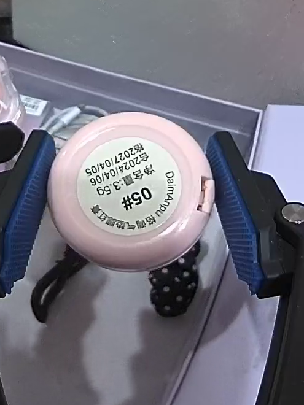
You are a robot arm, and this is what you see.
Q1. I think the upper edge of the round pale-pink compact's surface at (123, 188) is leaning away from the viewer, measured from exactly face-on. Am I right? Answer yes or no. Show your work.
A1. Normal (right, down, forward): [-0.06, -0.22, -0.97]
Result: Yes

